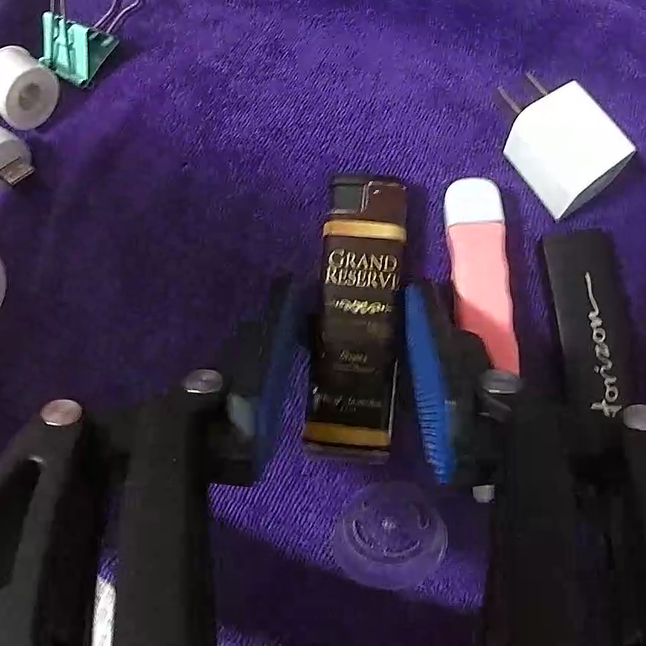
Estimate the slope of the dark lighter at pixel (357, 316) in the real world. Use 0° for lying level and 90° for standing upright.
1°
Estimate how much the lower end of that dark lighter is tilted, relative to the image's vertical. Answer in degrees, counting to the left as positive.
5
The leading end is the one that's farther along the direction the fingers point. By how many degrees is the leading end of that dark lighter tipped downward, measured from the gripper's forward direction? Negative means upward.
-50
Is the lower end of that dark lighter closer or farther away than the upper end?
closer
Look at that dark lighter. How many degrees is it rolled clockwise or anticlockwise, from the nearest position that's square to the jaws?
clockwise by 6°
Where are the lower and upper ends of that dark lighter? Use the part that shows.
(346, 454) and (368, 176)
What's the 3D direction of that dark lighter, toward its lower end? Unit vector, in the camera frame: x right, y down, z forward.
x=-0.10, y=0.99, z=-0.12
